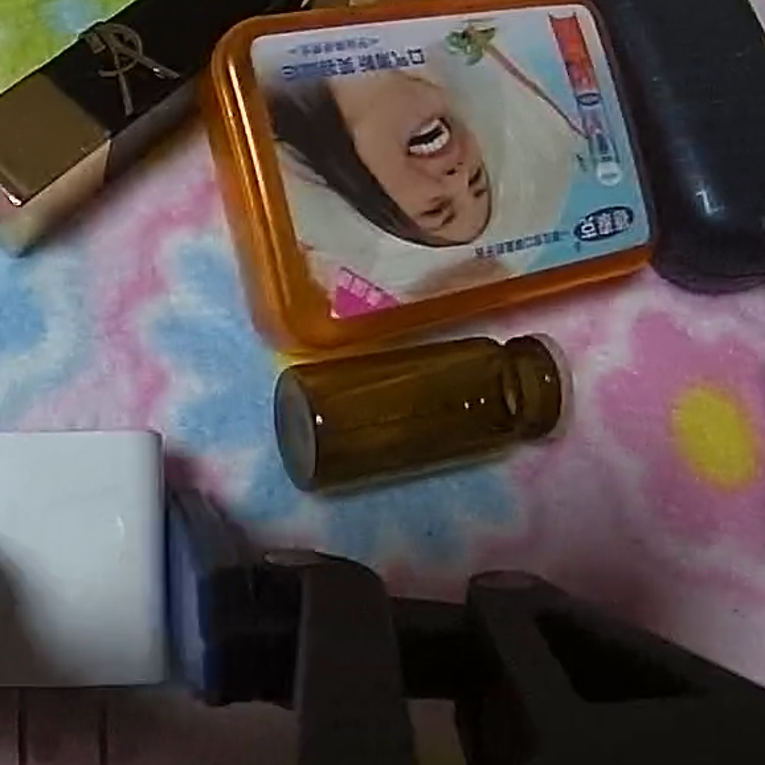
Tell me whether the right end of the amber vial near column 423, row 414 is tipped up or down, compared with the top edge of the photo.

up

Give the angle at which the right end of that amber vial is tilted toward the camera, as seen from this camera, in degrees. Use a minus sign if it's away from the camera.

-25

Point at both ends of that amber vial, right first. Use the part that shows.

column 567, row 384 and column 277, row 442

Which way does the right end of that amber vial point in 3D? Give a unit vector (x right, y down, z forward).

x=0.91, y=-0.16, z=0.38

